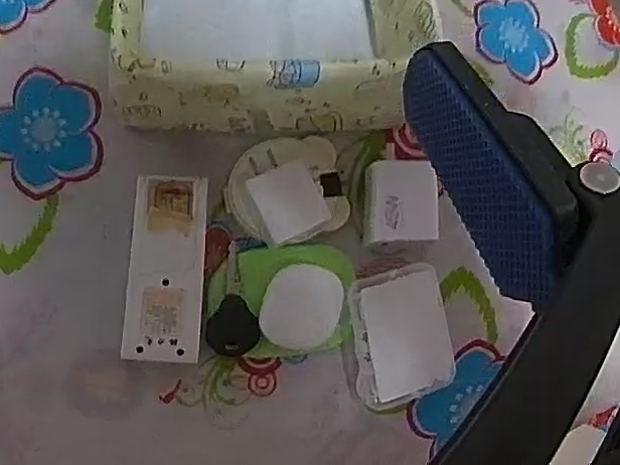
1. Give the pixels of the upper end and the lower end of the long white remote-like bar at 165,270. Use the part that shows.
174,175 and 154,363
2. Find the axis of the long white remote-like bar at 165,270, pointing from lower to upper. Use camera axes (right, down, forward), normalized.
(-0.02, -0.98, 0.19)
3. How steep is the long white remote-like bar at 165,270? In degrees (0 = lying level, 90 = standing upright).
1 degree
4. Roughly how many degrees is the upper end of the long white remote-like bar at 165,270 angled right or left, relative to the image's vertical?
6 degrees right
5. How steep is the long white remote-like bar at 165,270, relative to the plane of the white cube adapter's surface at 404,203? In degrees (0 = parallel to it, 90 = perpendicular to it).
2 degrees
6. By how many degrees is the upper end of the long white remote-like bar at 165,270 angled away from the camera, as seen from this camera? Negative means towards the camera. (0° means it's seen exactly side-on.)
7
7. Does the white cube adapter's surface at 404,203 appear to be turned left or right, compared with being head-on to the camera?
right
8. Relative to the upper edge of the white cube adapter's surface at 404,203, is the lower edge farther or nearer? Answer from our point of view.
nearer
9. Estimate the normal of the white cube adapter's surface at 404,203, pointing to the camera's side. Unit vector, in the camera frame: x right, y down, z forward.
(0.22, -0.22, -0.95)
